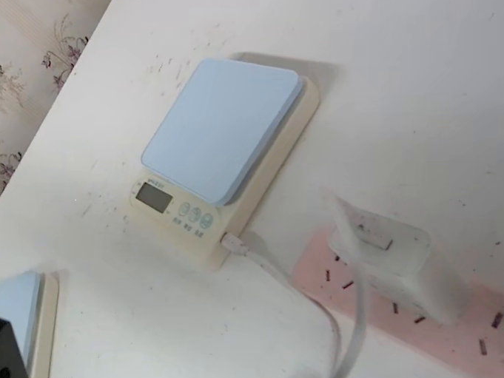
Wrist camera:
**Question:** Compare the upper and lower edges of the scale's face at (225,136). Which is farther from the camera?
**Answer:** the upper edge

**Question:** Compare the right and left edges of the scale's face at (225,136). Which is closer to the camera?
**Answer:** the right edge

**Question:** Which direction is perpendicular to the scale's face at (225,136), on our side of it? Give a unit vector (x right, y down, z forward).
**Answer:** [-0.49, -0.45, -0.74]

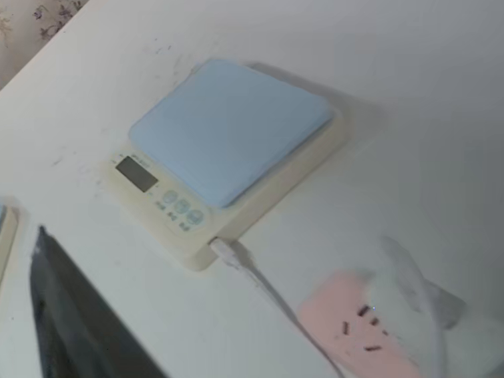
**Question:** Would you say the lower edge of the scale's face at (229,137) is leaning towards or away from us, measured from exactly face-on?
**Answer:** towards us

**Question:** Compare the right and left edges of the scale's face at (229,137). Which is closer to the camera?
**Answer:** the right edge

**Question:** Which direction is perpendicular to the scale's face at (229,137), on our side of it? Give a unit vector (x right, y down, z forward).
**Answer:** [-0.34, -0.56, -0.75]

